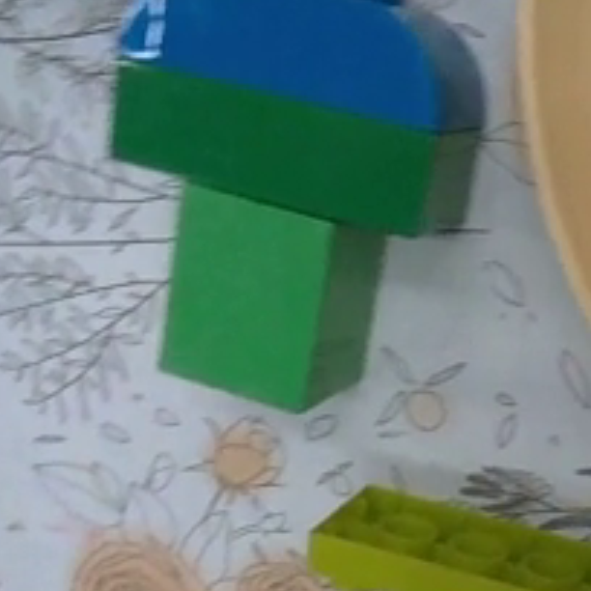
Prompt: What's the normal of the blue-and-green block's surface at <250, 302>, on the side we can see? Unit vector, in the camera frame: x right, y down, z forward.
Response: x=-0.42, y=0.16, z=-0.89

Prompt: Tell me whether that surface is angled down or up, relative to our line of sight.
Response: down

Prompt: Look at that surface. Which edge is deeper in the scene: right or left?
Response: left

